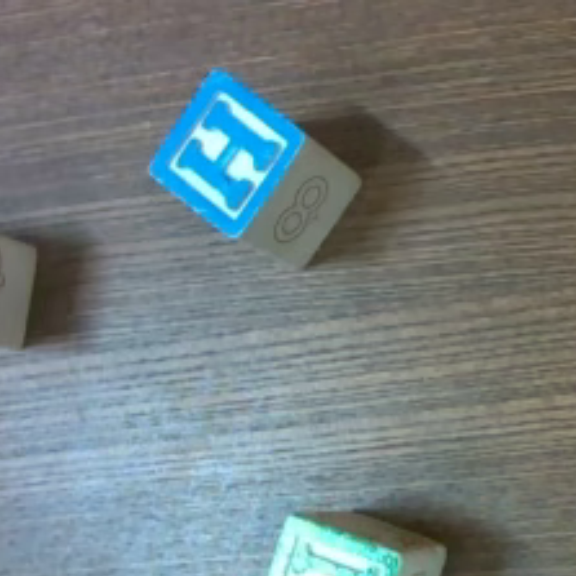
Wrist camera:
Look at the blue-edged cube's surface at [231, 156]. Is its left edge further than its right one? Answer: yes
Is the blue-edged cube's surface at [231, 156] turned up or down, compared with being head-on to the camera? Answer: up
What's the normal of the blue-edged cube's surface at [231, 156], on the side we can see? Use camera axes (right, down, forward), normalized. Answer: [-0.47, -0.20, -0.86]
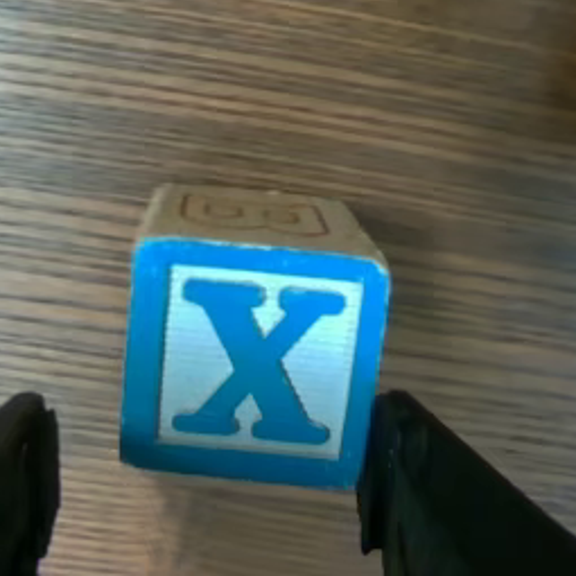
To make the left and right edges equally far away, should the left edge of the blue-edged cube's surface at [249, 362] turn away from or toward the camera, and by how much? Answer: turn it 5 degrees away from the camera
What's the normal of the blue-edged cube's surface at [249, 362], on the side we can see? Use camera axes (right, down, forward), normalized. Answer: [0.13, 0.37, -0.92]
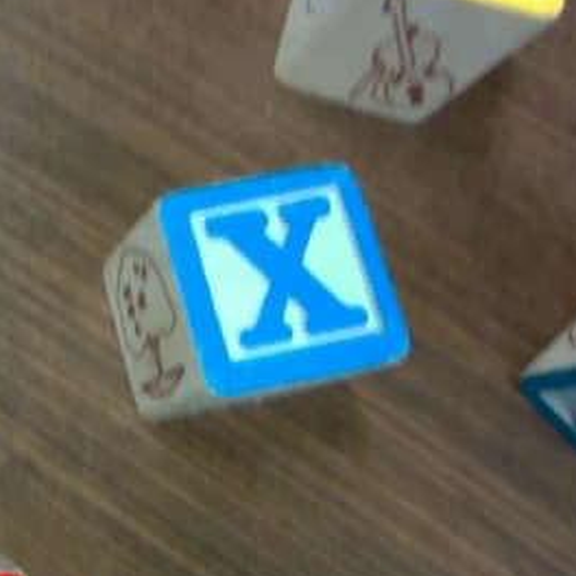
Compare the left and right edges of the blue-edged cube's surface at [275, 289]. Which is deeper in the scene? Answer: right
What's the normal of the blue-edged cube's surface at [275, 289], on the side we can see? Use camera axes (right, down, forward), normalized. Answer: [0.42, -0.26, -0.87]
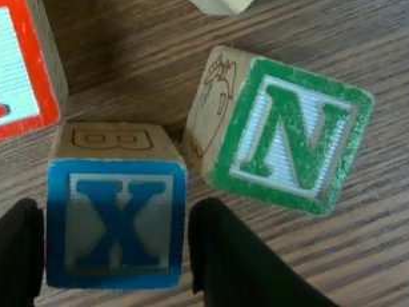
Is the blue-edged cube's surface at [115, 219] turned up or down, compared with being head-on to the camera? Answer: down
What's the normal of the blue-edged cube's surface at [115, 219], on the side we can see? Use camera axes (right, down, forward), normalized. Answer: [0.25, 0.27, -0.93]
